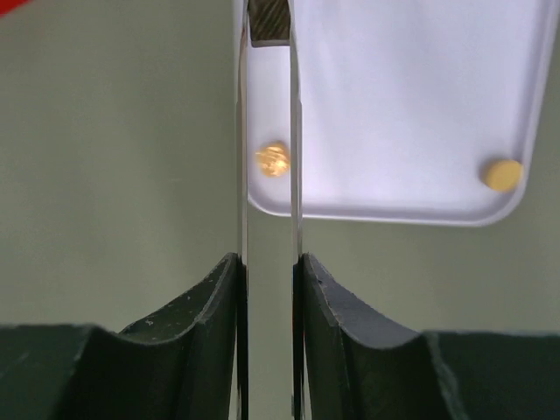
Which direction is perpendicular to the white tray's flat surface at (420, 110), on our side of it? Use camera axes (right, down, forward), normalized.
x=-0.15, y=0.22, z=-0.96
